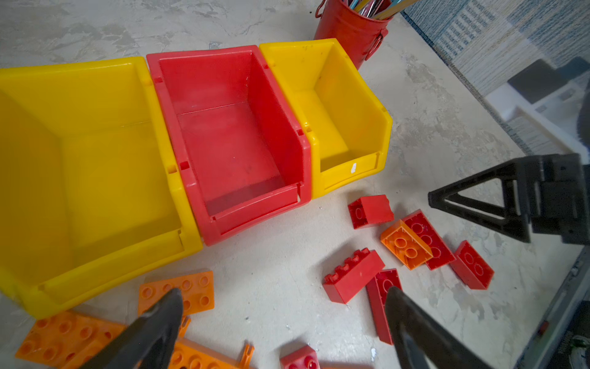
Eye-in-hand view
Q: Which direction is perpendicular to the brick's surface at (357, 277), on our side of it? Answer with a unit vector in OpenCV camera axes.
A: (0.26, -0.40, -0.88)
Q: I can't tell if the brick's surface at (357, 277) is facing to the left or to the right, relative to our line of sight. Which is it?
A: Right
